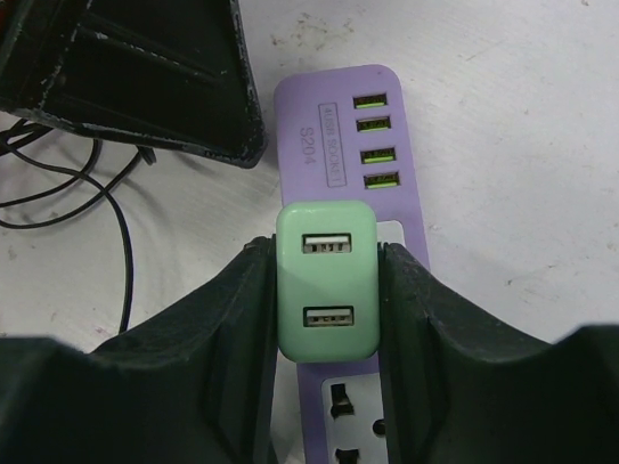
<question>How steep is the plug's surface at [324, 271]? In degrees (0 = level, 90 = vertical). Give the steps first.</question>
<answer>Normal (right, down, forward): (-0.05, -0.14, -0.99)
Up: (-0.09, -0.18, -0.98)
Result: 3 degrees</answer>
